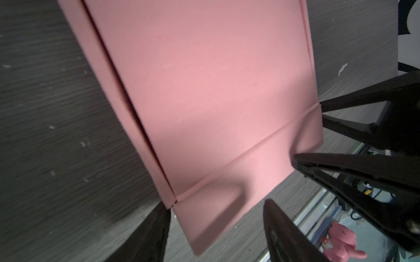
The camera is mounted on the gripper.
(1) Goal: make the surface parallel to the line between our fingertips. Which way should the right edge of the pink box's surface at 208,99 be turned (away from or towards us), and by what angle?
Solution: turn it 27 degrees towards us
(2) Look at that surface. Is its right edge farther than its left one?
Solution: yes
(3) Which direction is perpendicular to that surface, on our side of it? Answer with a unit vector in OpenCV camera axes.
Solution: x=0.43, y=0.14, z=-0.89
